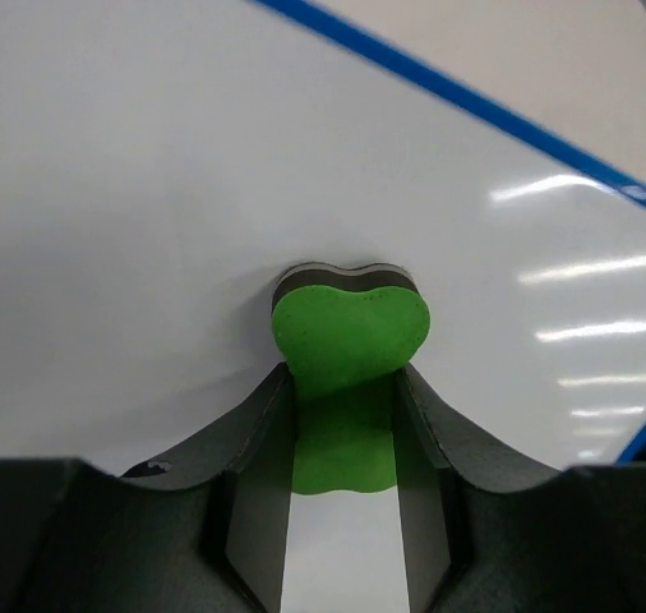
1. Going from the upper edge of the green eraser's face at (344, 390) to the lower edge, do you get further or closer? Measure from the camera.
Further
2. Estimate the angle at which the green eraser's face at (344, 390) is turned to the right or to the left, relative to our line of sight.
Right by 3 degrees
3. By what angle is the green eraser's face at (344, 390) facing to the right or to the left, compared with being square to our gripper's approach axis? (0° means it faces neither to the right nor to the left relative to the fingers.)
Right by 4 degrees
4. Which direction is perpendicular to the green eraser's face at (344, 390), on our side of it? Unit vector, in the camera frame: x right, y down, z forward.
x=0.01, y=0.46, z=-0.89
